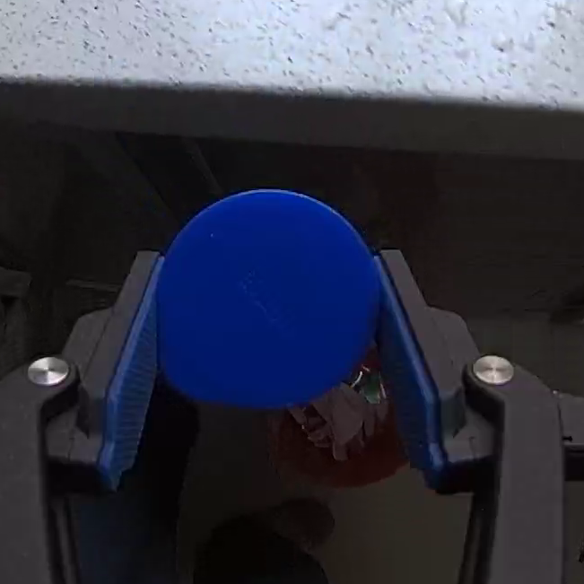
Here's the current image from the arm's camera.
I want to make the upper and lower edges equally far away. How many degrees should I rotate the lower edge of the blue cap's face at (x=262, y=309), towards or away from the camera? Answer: turn it 3 degrees towards the camera
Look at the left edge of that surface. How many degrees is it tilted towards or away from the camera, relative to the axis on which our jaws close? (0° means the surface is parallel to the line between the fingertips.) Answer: 2 degrees away
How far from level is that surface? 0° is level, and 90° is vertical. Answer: 12 degrees
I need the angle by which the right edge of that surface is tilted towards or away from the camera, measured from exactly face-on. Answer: 3 degrees towards
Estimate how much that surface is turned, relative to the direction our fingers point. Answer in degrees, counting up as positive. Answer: 31
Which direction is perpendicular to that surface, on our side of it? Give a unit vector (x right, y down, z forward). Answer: (0.01, 0.03, -1.00)
